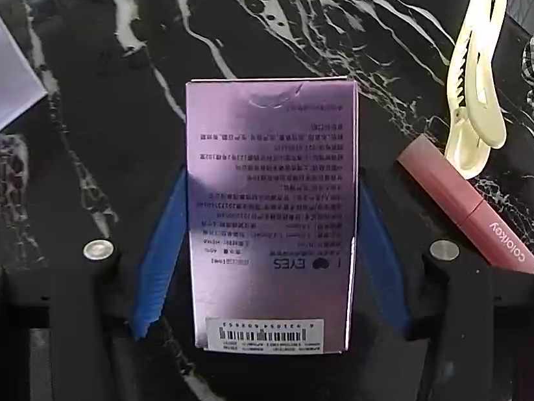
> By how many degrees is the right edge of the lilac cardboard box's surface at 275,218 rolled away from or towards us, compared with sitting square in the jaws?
3° towards
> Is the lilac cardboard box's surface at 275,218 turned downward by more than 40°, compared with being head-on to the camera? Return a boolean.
false
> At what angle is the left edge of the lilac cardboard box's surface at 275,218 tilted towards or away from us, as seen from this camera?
1° away
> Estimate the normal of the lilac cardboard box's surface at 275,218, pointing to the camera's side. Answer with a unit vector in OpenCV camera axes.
[-0.04, 0.22, -0.97]
